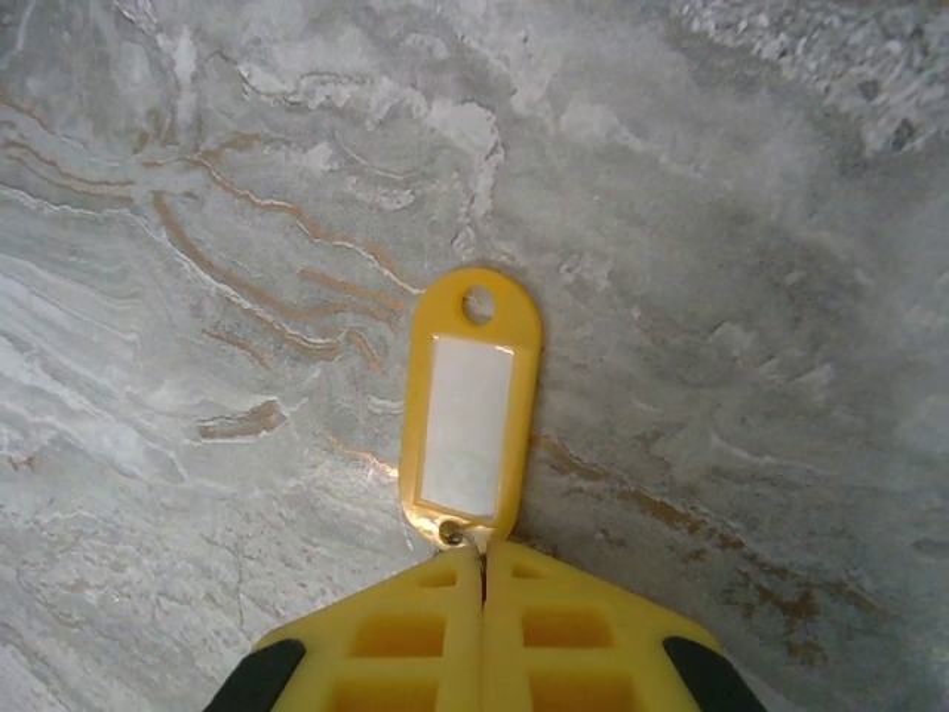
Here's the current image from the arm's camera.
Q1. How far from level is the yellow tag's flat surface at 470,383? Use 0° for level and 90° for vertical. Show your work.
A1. Normal (right, down, forward): (-0.39, 0.16, -0.91)
Up: (-0.39, 0.17, -0.90)
Result: 1 degree

